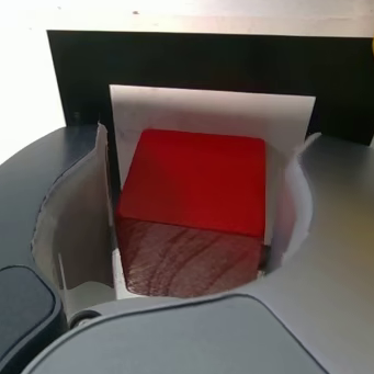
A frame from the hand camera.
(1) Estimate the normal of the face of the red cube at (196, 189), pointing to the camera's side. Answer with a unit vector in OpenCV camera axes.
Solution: [0.03, -0.69, -0.72]
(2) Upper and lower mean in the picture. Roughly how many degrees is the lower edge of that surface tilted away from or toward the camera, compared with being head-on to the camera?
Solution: toward by 43°
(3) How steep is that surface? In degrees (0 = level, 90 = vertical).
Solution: 89°
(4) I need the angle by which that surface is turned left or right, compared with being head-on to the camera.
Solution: right by 4°
